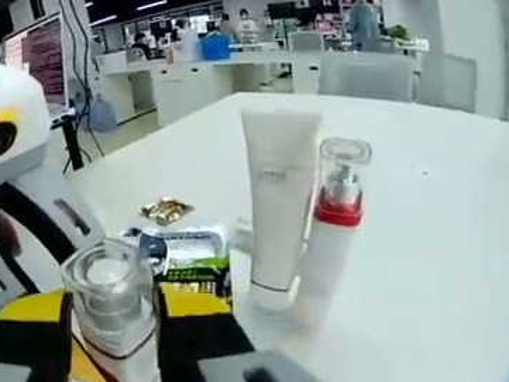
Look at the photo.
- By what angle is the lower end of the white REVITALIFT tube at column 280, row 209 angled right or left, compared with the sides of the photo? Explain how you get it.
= Ends: lower column 267, row 309; upper column 279, row 107
Result: 3° left.
